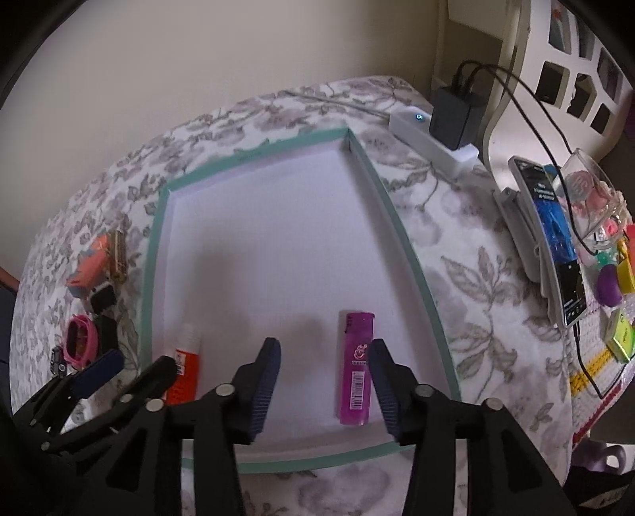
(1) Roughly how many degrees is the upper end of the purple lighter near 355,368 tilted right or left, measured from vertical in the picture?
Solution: right by 4 degrees
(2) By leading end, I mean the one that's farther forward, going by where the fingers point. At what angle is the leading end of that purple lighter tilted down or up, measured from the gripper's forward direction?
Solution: up by 54 degrees
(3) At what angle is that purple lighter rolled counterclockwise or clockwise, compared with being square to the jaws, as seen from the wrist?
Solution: clockwise by 5 degrees
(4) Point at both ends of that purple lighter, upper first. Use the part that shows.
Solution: 358,311 and 351,426
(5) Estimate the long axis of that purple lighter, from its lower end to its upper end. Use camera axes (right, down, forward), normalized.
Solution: x=0.08, y=-0.90, z=0.44
